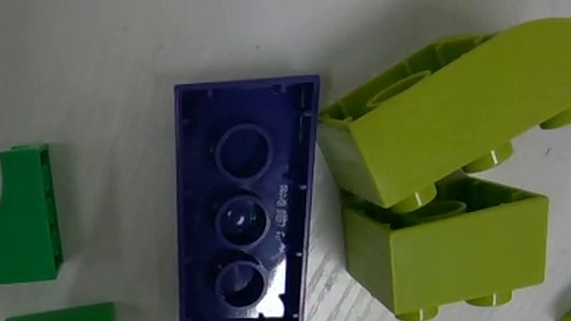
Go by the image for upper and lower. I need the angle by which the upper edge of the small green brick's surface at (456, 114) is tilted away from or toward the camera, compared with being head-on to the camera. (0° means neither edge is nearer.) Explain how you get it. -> Normal (right, down, forward): (0.22, 0.10, -0.97)
Result: 4 degrees toward
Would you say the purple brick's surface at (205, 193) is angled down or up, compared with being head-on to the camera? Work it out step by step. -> Normal (right, down, forward): (0.22, 0.12, -0.97)
Result: Down
